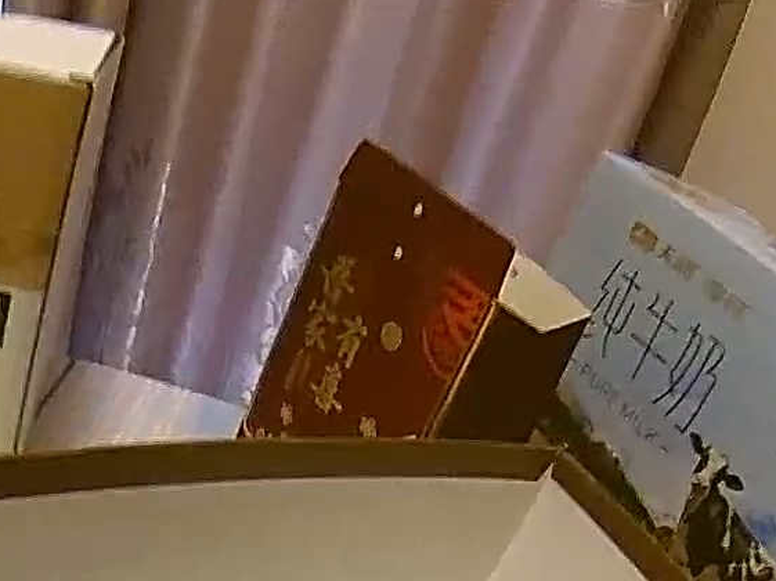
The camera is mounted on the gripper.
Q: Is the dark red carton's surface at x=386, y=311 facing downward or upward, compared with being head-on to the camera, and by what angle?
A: Upward by 7°.
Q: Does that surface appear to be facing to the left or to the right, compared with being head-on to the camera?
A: To the left.
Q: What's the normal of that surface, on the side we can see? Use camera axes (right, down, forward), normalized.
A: [-0.73, -0.09, -0.68]
